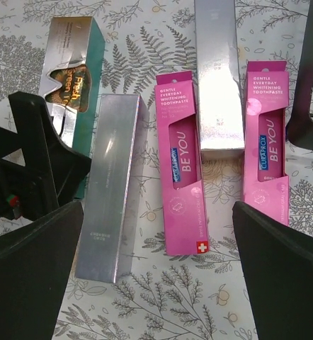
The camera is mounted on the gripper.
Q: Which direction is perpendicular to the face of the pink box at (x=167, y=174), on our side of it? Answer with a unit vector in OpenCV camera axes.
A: [-0.18, -0.18, -0.97]
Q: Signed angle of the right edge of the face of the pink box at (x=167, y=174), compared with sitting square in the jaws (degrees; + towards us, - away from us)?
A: 10
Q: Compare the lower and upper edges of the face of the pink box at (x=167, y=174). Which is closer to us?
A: Lower.
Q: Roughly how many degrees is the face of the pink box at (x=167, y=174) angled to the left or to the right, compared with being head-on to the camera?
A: Left by 8°.
